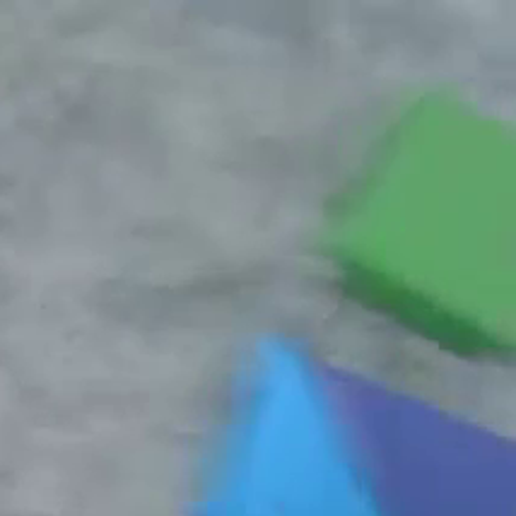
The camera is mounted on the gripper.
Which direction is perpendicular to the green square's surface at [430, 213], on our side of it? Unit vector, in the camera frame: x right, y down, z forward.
[0.44, -0.39, -0.81]
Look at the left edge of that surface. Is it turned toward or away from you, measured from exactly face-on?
Toward.
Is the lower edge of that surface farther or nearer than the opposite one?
Nearer.
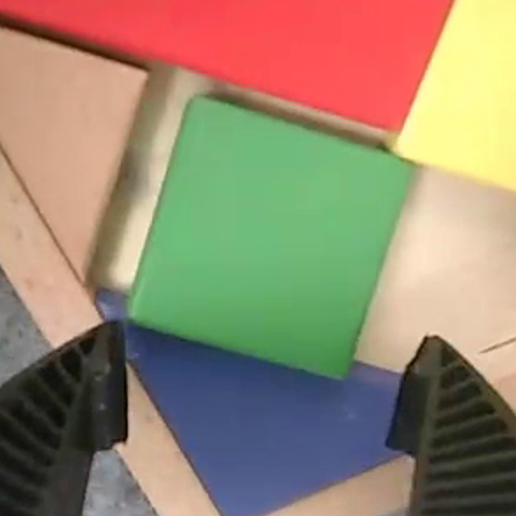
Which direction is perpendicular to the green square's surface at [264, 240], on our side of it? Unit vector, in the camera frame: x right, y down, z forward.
[0.09, 0.28, -0.96]
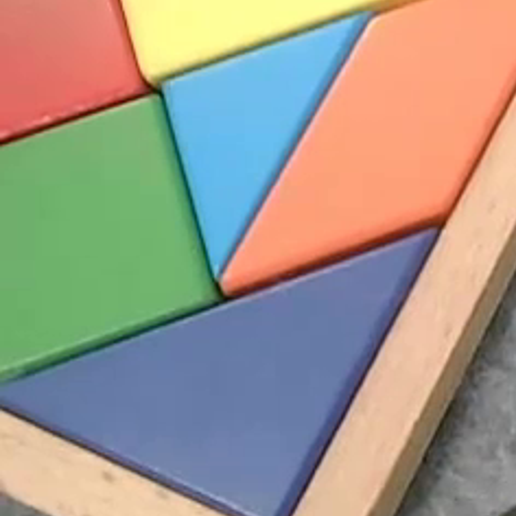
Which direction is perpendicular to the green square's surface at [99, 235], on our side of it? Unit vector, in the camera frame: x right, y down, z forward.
[-0.41, -0.32, -0.86]
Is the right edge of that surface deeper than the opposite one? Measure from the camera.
No.
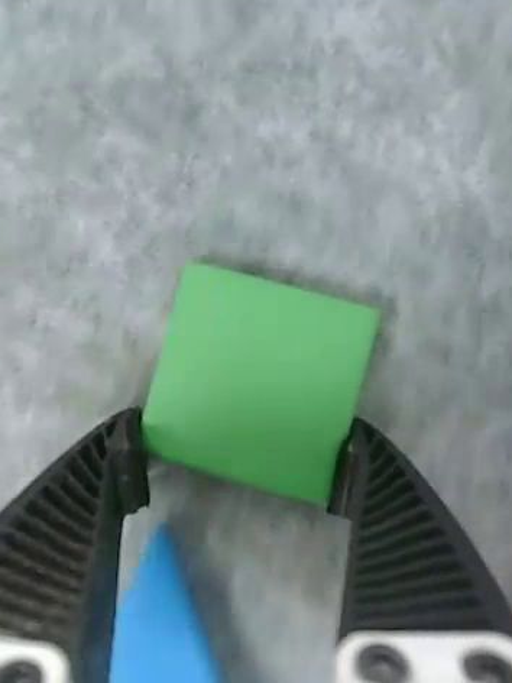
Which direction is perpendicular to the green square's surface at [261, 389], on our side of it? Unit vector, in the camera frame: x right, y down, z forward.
[-0.06, 0.04, -1.00]
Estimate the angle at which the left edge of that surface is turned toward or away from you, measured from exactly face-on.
Away by 3°.
